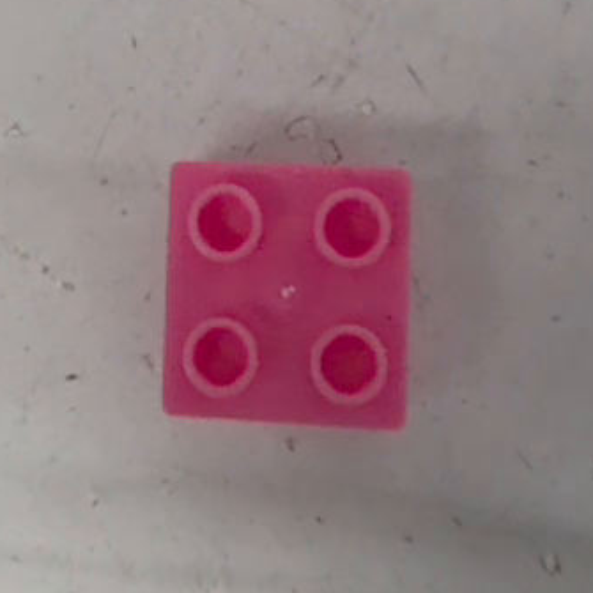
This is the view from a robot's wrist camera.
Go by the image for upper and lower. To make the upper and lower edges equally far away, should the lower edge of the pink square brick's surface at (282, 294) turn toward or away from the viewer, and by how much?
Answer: Turn it toward the viewer by 5°
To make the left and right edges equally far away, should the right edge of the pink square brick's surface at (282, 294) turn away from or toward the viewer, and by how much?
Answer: Turn it toward the viewer by 3°
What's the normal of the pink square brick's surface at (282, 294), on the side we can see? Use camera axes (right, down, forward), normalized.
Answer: x=0.07, y=0.08, z=-0.99
